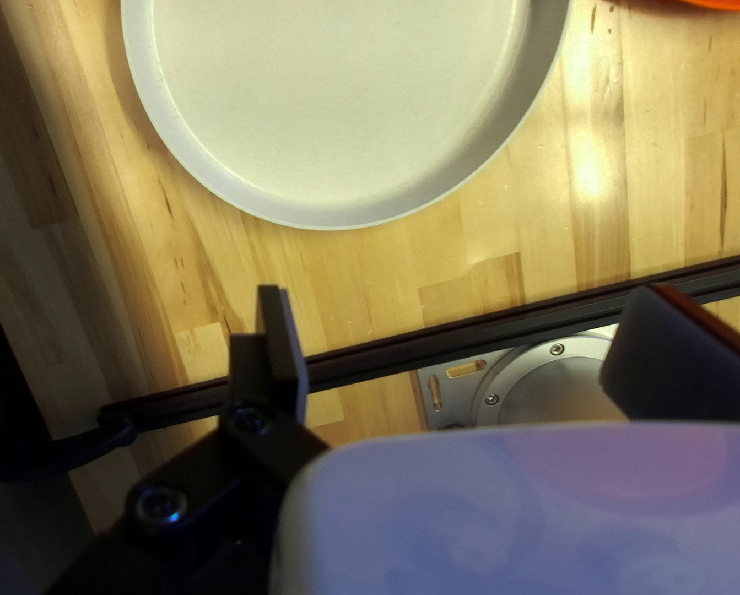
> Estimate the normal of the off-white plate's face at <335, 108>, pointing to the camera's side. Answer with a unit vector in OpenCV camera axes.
x=0.22, y=0.32, z=-0.92
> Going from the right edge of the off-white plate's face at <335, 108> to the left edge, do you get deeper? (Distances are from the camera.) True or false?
False.
